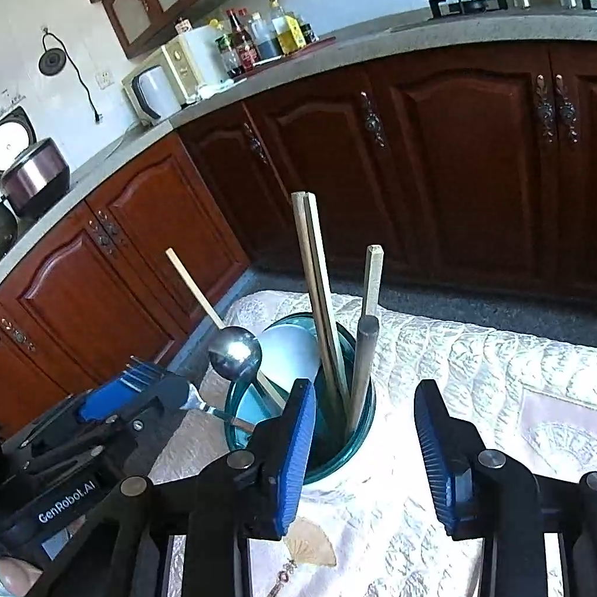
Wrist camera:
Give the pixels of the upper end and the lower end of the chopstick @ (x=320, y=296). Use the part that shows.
(x=303, y=191) and (x=340, y=401)

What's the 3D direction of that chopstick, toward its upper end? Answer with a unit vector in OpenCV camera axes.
[-0.18, -0.93, -0.33]

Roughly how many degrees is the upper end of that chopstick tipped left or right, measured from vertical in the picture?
left by 10°

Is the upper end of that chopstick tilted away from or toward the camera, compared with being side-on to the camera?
toward the camera

